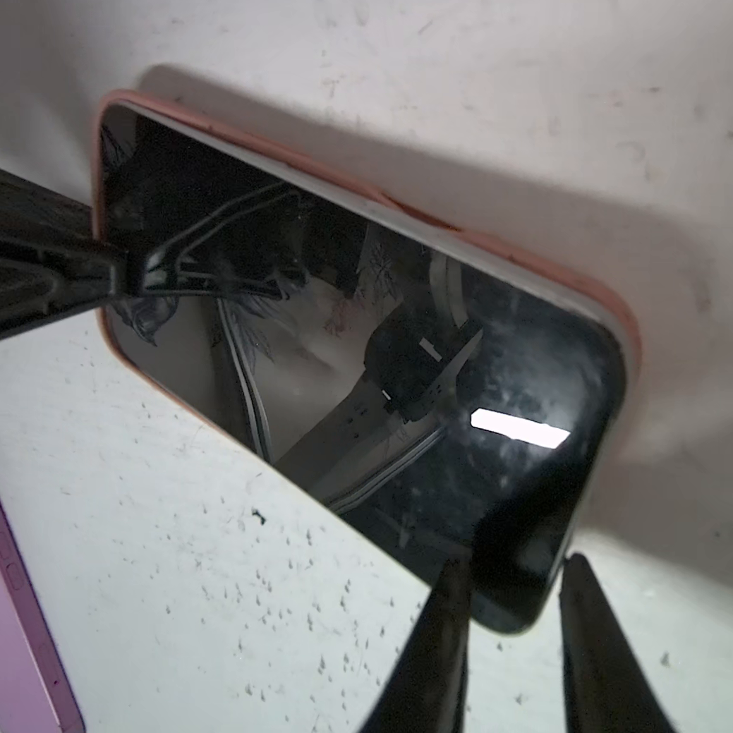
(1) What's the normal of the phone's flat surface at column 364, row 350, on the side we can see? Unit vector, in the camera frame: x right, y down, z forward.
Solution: x=-0.64, y=0.32, z=-0.70
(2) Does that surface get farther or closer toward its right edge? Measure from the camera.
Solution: Closer.
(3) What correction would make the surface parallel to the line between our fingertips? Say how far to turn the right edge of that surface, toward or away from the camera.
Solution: Turn it 24° away from the camera.
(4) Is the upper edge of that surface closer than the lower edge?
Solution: Yes.
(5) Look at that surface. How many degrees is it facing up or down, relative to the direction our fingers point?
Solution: 12° up.
